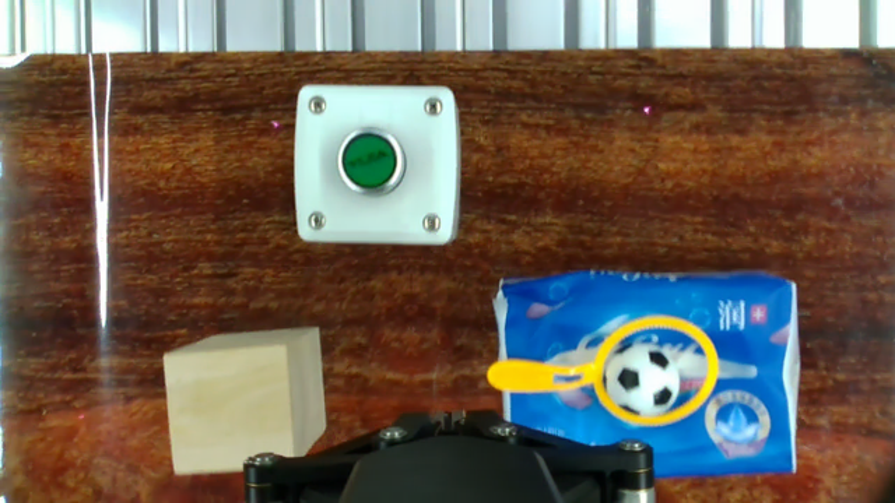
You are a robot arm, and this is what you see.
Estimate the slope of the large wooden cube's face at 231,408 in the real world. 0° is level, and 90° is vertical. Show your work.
Normal (right, down, forward): [-0.05, 0.02, -1.00]
Up: [-0.06, 0.03, -1.00]
Result: 1°
